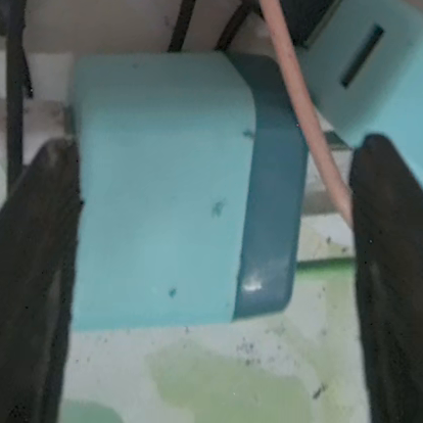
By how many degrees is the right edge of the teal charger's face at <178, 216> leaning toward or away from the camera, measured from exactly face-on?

11 degrees away

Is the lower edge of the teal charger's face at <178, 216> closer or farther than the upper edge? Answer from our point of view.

Farther

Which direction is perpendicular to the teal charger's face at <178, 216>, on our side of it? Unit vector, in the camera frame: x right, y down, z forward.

(0.19, 0.54, -0.82)

